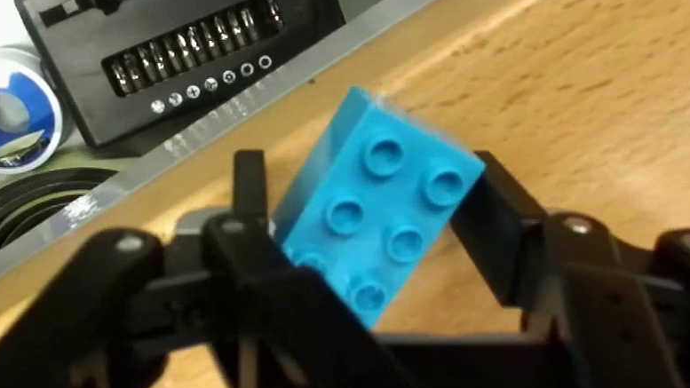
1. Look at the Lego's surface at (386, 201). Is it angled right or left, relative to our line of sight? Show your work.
Normal (right, down, forward): [0.20, 0.36, -0.91]
Result: Right
